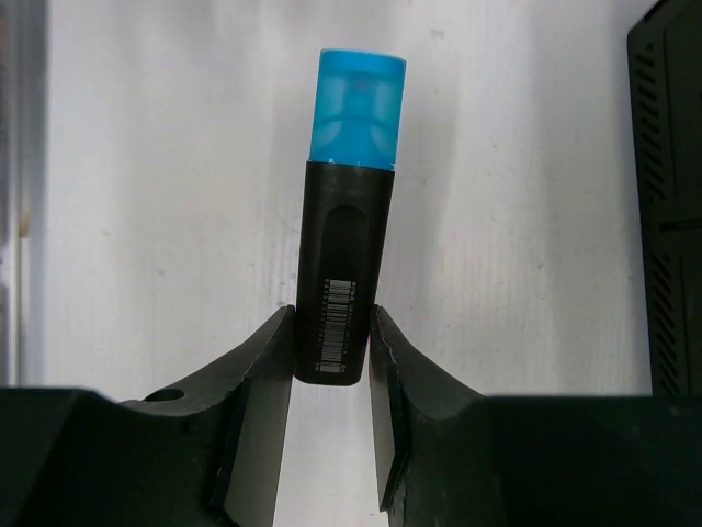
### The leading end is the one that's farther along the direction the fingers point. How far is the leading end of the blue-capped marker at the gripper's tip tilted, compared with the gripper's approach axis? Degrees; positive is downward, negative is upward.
-54

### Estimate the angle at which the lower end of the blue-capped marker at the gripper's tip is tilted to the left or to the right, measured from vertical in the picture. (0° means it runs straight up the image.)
7° to the left

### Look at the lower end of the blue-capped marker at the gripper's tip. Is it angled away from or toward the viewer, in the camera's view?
away from the viewer

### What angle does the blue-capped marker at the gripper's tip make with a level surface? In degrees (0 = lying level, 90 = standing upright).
11°

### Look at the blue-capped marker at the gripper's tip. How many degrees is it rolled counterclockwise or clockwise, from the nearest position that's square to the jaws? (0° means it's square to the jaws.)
8° clockwise

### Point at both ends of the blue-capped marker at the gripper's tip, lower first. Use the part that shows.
(325, 384) and (363, 52)

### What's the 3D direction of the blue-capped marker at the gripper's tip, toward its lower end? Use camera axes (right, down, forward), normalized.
x=-0.12, y=0.96, z=0.24

